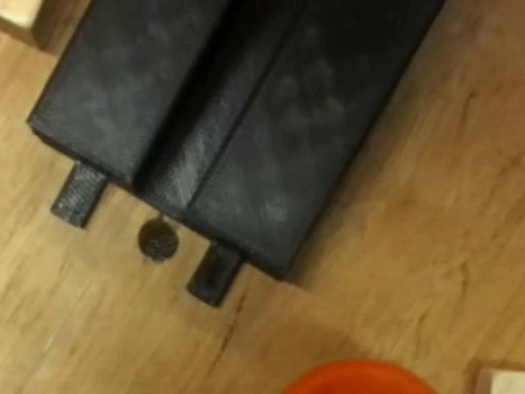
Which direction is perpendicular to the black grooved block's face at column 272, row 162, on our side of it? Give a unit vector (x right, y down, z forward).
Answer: [0.07, -0.13, -0.99]
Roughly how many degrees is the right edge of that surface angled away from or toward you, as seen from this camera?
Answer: Away by 5 degrees
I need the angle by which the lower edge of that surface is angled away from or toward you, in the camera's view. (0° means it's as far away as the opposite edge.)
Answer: Toward by 10 degrees
